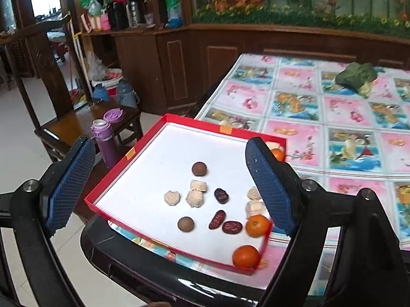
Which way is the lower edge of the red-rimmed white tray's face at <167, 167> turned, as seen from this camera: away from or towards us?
Towards us.
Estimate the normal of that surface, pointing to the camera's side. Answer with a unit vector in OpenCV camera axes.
(0.01, -0.71, -0.70)
